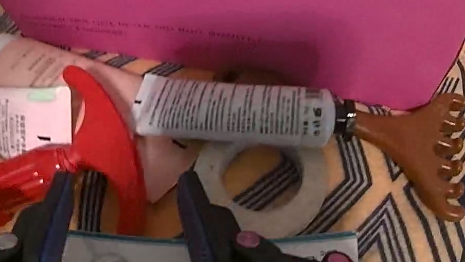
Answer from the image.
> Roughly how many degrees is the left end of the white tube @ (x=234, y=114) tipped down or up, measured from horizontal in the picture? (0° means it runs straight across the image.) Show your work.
Ends: left (x=132, y=103); right (x=334, y=124)
Result: 6° up.
